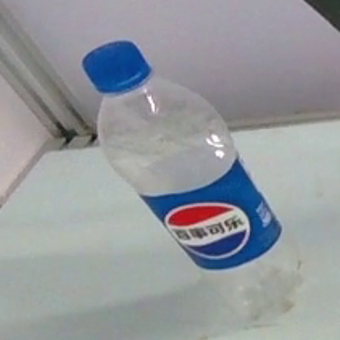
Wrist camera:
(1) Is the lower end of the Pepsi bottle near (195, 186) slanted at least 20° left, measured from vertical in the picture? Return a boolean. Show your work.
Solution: Ends: lower (284, 311); upper (97, 48)
Result: false
